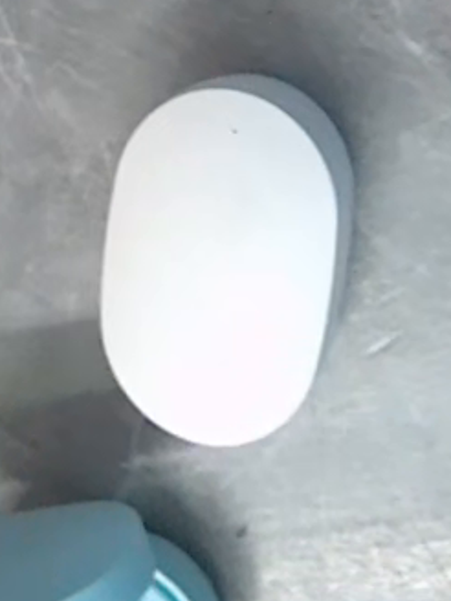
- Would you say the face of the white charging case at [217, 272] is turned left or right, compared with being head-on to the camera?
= Left
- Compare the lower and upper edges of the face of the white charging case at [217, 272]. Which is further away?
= Lower
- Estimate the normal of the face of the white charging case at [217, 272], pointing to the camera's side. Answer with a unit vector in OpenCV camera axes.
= x=-0.29, y=0.31, z=-0.91
